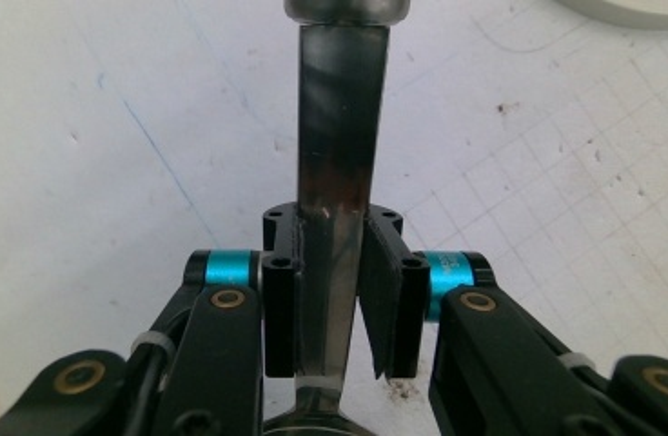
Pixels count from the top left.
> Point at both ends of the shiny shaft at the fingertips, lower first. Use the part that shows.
(316, 409) and (346, 26)
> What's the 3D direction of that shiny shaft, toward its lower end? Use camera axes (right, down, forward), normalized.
(-0.07, 0.91, 0.41)
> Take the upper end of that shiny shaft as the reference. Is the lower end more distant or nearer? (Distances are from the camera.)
More distant
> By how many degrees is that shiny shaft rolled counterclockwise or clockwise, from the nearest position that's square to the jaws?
2 deg clockwise
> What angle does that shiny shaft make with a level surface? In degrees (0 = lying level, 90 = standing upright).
29 deg
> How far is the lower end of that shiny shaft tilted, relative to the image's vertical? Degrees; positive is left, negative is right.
5
